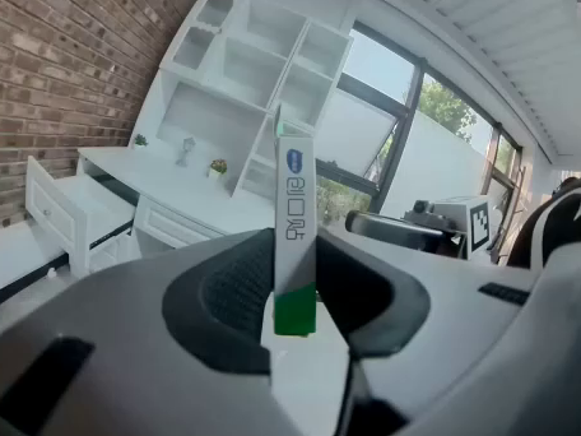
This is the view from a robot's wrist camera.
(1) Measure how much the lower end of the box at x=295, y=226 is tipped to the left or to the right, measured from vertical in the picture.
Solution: 1 degree to the left
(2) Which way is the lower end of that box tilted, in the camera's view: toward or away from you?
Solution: away from me
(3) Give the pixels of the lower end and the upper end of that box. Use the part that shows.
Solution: x=294, y=337 and x=296, y=128
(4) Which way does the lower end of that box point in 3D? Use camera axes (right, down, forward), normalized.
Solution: (-0.01, 1.00, 0.07)
